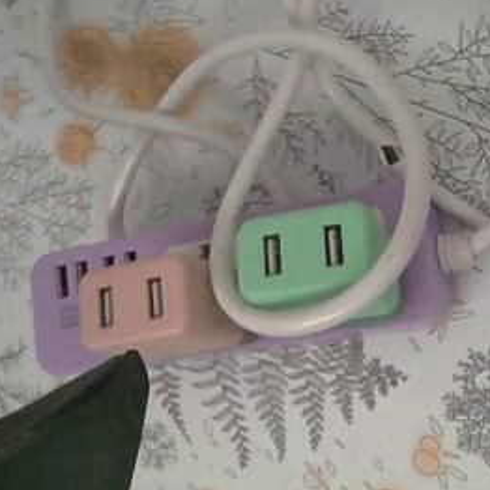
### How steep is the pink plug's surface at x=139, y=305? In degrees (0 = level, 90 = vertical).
16°

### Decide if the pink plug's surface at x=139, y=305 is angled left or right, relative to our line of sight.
left

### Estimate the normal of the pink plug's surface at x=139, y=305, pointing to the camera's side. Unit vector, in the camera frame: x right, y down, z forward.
(-0.47, -0.18, -0.86)

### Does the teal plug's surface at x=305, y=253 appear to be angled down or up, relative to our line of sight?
up

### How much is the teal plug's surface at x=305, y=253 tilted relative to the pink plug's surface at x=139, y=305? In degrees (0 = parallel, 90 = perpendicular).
6°

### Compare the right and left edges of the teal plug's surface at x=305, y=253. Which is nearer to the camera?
right

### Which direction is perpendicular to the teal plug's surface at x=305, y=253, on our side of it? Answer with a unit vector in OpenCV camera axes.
(-0.40, -0.25, -0.88)

